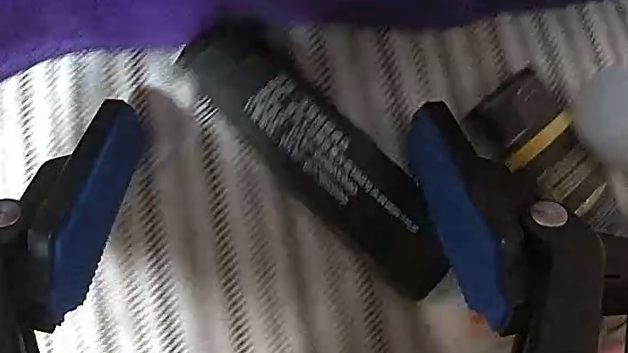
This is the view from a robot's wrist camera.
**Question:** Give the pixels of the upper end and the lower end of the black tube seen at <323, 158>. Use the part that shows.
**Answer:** <204, 32> and <446, 278>

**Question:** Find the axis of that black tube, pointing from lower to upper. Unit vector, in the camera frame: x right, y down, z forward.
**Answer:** [-0.69, -0.72, -0.02]

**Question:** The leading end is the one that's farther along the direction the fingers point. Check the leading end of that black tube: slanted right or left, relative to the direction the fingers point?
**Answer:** Left.

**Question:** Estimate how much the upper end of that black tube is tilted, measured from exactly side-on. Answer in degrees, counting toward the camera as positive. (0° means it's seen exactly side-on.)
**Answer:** 0

